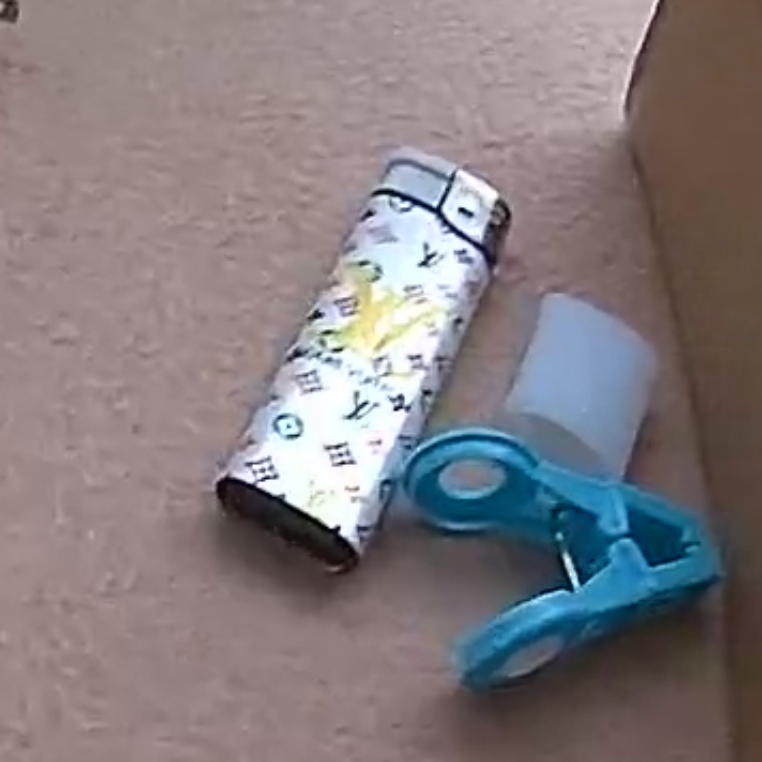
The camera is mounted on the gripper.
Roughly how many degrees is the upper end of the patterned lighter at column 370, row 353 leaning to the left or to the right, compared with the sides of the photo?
25 degrees right
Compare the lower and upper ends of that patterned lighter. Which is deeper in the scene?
Upper
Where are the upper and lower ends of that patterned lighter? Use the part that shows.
column 455, row 163 and column 276, row 541
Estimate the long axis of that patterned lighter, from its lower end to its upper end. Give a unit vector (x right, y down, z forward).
x=0.35, y=-0.67, z=0.65
